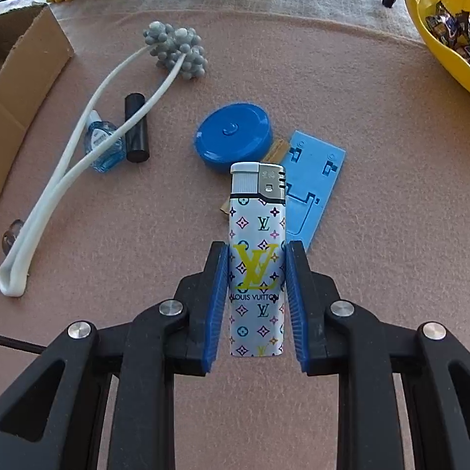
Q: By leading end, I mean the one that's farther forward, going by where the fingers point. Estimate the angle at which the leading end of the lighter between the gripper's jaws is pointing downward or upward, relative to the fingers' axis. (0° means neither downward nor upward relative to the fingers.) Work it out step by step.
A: Ends: upper <257, 162>; lower <257, 357>
Axis, lower to upper (right, down, forward): x=0.01, y=-1.00, z=0.03
Fingers: x=0.06, y=-0.45, z=0.89
Result: Up by 62 degrees.
